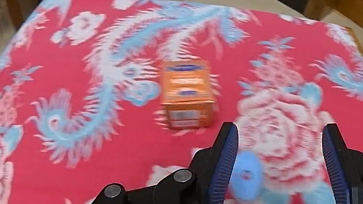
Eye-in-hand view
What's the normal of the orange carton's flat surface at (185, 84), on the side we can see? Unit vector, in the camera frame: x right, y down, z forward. [-0.03, -0.58, -0.82]
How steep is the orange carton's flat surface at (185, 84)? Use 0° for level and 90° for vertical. 1°
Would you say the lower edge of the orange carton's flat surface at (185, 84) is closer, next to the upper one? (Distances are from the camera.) Yes
